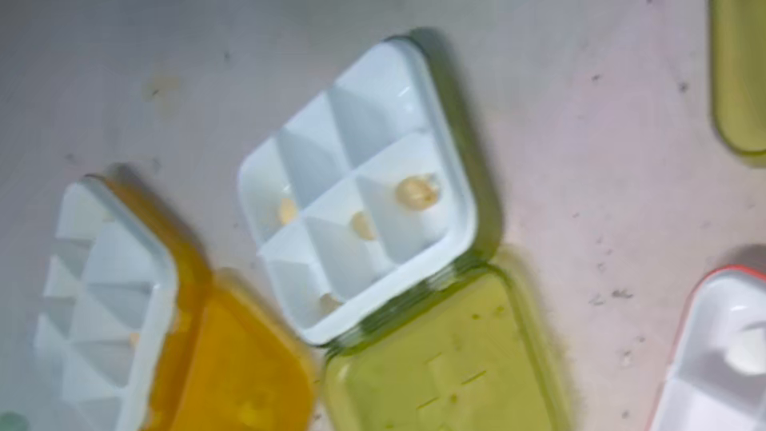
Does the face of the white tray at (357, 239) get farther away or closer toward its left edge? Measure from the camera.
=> Farther away
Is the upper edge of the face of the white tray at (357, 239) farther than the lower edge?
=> Yes
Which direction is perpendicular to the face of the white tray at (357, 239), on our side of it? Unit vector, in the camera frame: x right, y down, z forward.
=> [-0.74, -0.16, -0.65]
